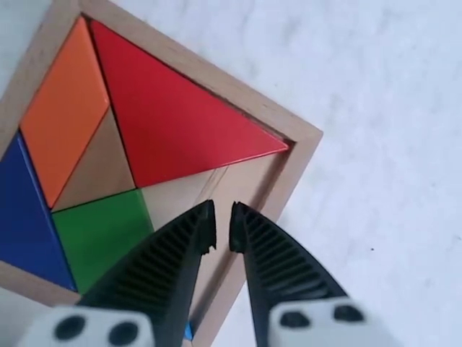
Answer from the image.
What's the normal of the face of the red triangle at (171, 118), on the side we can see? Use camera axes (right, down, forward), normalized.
(0.11, 0.07, -0.99)
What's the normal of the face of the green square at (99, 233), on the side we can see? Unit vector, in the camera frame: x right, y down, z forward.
(0.14, 0.05, -0.99)
